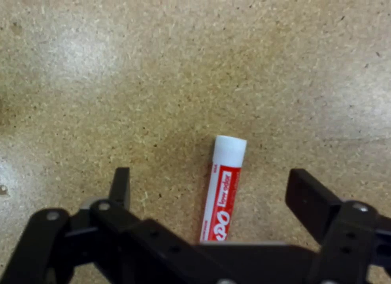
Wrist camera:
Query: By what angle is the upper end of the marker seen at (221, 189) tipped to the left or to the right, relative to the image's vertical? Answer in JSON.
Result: {"direction": "right", "degrees": 11}
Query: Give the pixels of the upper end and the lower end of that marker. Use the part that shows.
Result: (232, 137) and (211, 244)
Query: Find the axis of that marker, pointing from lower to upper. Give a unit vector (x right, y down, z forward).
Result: x=0.18, y=-0.98, z=-0.04
